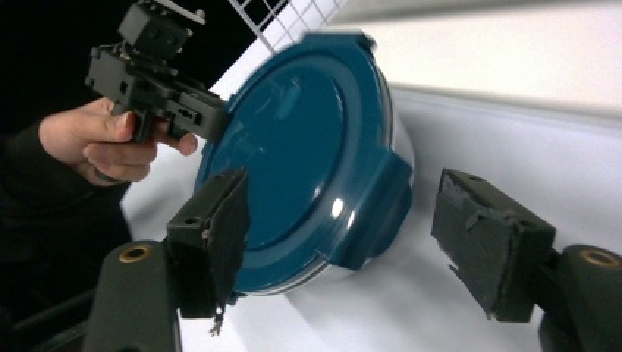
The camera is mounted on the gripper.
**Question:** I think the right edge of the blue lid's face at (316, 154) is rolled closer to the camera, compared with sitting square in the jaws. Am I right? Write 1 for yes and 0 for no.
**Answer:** 1

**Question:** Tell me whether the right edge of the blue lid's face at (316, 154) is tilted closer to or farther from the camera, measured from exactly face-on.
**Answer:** closer to the camera

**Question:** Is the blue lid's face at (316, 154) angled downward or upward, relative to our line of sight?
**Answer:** upward

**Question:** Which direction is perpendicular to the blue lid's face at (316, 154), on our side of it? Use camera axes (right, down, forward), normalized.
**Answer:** x=-0.65, y=-0.37, z=-0.67

